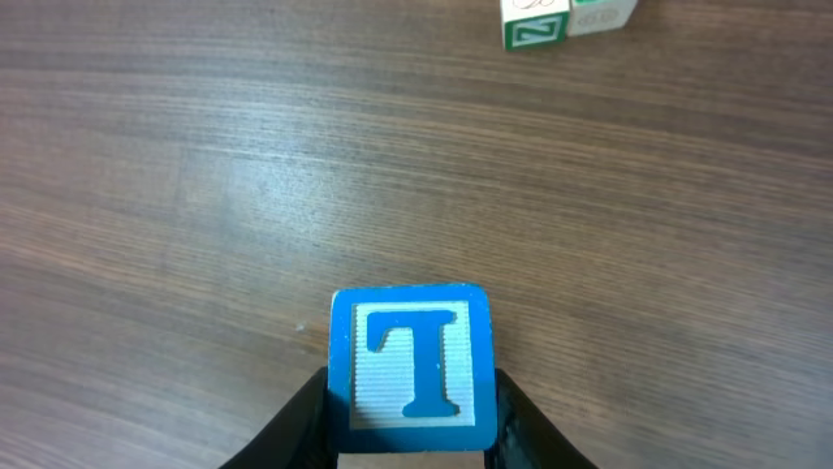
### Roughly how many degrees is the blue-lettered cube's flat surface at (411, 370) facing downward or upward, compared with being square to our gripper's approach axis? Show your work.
Normal (right, down, forward): (-0.02, -0.26, -0.97)
Fingers: (0.00, -0.42, 0.91)
Result: upward by 40 deg

